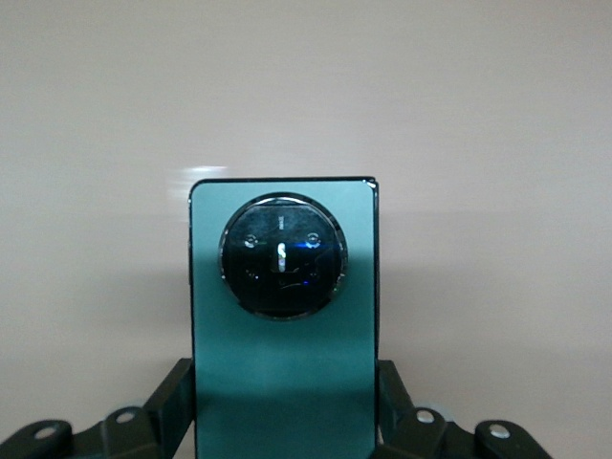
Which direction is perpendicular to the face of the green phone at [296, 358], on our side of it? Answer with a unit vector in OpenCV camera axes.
[-0.03, 0.02, -1.00]

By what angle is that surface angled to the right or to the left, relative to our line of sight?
left by 3°

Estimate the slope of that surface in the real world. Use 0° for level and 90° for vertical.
3°

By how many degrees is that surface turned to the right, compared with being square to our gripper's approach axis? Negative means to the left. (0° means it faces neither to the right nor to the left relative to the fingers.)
-1

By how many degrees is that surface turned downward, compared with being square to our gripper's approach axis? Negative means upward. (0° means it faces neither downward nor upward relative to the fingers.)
-3

